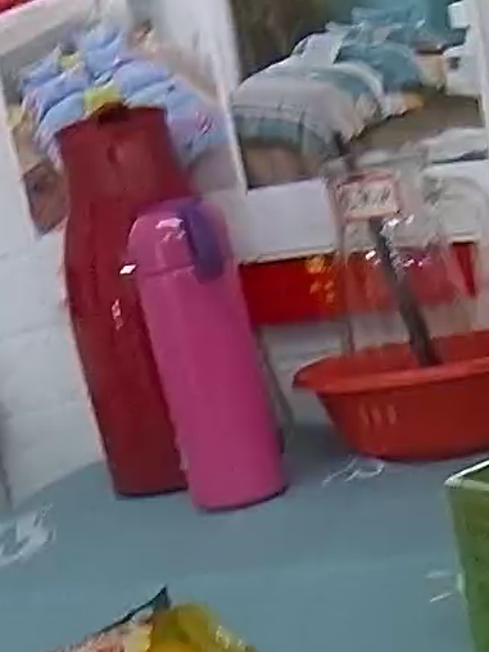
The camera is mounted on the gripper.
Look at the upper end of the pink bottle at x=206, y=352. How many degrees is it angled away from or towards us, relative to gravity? Towards us by 2°.
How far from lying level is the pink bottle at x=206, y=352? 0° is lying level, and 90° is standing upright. 88°.
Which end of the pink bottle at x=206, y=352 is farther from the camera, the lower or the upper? The lower end.
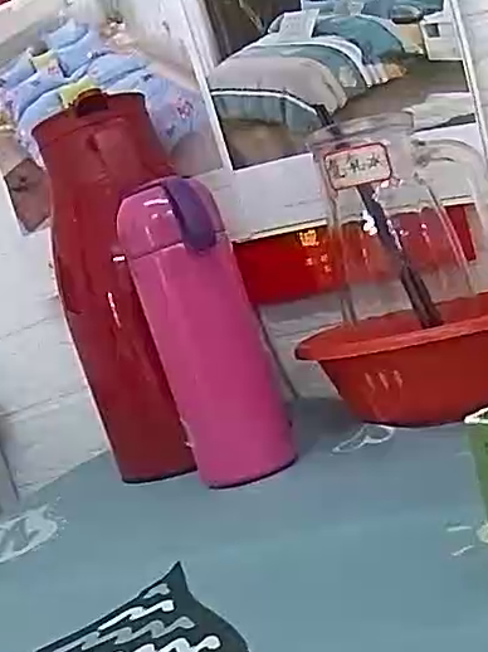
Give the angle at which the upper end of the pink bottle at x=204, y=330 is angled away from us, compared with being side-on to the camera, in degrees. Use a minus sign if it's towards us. -8
